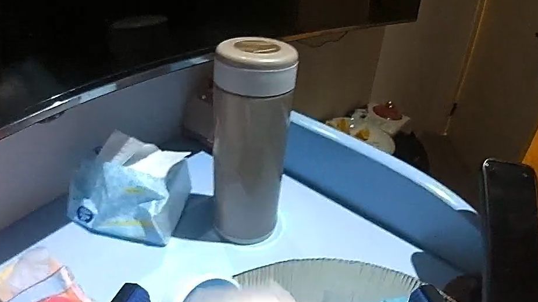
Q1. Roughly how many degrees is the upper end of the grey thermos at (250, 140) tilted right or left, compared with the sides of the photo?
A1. 4 degrees right

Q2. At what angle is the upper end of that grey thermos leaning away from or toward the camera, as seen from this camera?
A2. 36 degrees toward the camera

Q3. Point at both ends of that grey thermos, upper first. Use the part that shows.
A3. (258, 37) and (243, 244)

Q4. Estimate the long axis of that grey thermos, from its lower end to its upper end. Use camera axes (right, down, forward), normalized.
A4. (0.09, -0.82, -0.56)

